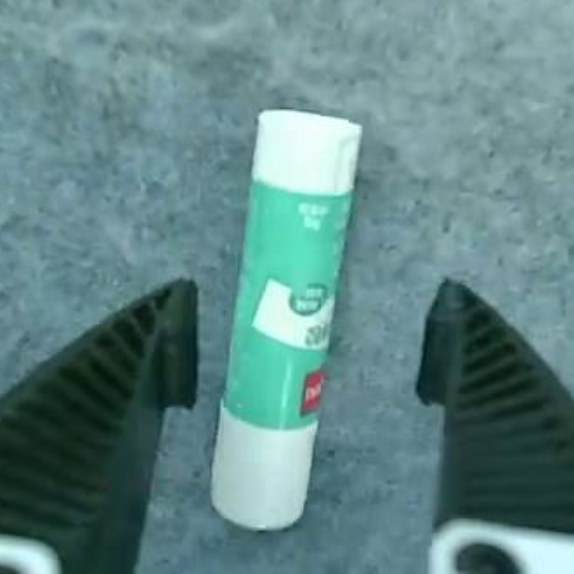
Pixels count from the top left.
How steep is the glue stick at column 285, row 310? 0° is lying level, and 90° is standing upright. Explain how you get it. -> Ends: lower column 253, row 529; upper column 314, row 113
Axis, upper to lower (right, down, forward): [-0.14, 0.91, 0.39]
Up: [0.00, 0.30, -0.95]
Result: 6 degrees
